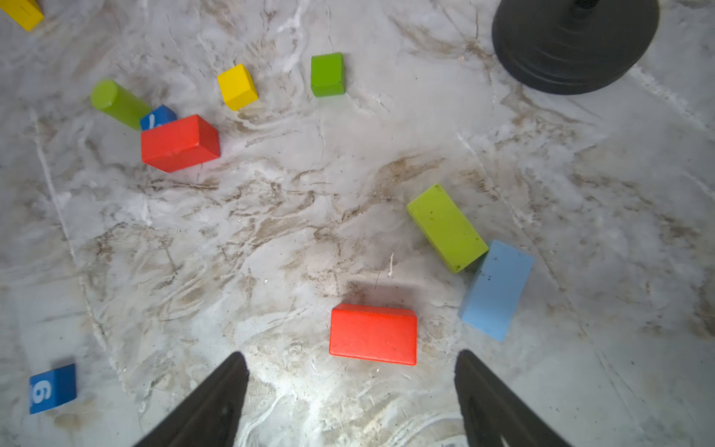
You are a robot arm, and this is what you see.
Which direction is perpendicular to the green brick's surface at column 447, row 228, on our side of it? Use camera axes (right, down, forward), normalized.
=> x=-0.14, y=-0.16, z=-0.98
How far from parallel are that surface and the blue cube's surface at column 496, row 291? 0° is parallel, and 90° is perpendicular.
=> 1 degree
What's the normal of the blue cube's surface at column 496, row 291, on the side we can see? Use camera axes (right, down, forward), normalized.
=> x=-0.16, y=-0.16, z=-0.97
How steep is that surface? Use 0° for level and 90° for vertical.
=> 1 degree
